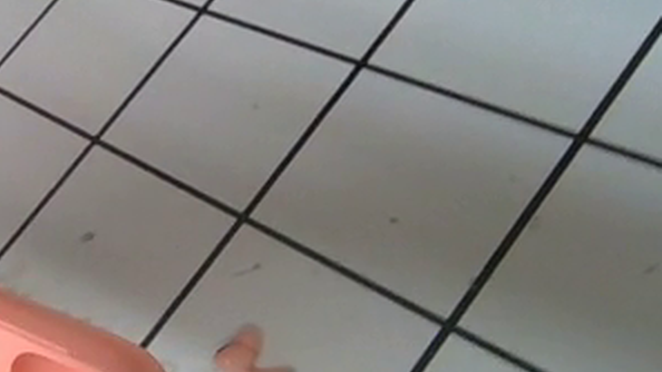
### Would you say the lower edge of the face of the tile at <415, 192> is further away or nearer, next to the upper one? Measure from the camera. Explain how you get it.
Normal (right, down, forward): [-0.17, -0.51, -0.84]
Result: nearer

